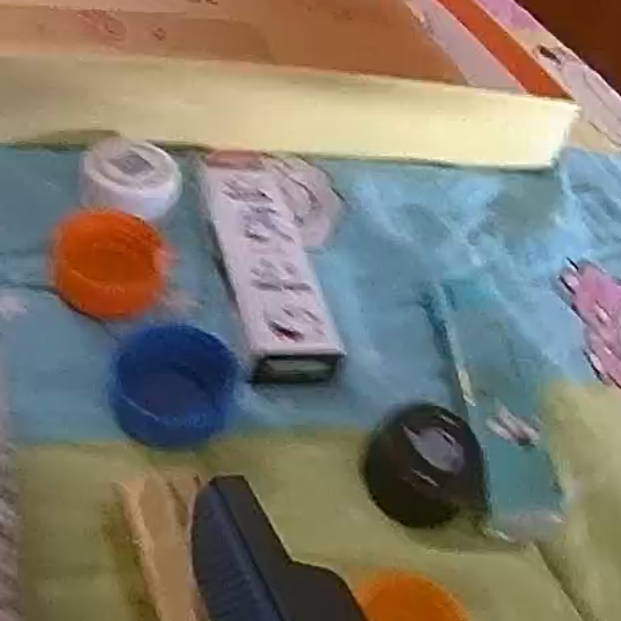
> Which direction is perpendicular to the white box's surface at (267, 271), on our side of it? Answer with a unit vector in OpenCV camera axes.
(0.29, -0.69, -0.66)
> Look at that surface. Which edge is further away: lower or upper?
The upper edge.
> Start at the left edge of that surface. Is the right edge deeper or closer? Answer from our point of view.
Deeper.
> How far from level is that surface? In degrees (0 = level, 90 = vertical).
2 degrees.
